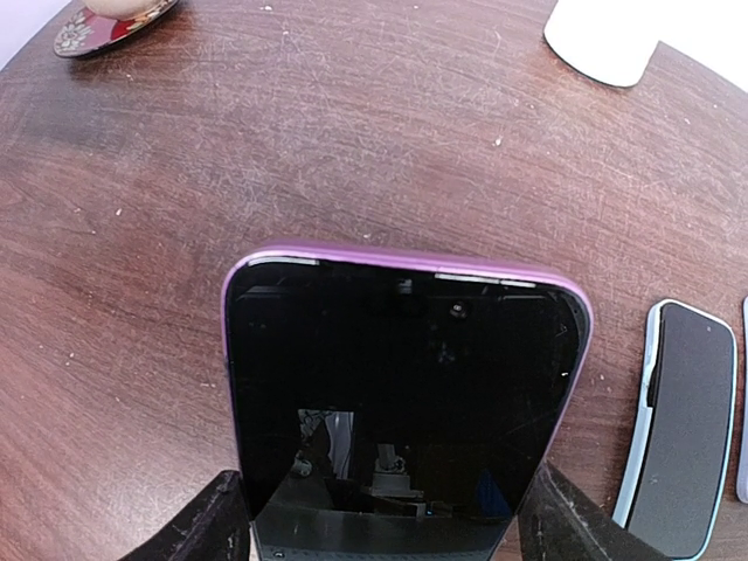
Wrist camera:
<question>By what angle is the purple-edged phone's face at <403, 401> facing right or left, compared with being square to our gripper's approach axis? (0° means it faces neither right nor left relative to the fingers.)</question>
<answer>0 degrees</answer>
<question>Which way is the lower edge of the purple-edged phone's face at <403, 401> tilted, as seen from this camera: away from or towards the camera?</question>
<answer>away from the camera</answer>
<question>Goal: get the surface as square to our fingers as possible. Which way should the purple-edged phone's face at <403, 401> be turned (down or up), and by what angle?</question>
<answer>turn it 7 degrees down</answer>
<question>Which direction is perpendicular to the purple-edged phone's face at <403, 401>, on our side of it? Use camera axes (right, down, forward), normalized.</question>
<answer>[-0.01, 0.29, -0.96]</answer>
